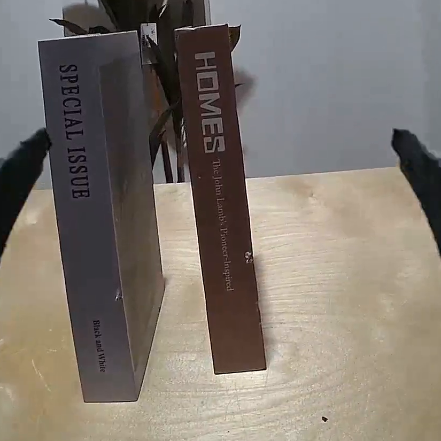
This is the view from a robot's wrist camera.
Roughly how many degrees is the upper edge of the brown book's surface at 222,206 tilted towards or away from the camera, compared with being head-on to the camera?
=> 20° towards.
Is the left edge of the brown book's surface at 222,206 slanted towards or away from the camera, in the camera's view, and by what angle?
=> 1° away.
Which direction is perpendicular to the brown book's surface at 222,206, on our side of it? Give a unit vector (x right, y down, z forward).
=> (-0.02, 0.37, -0.93)
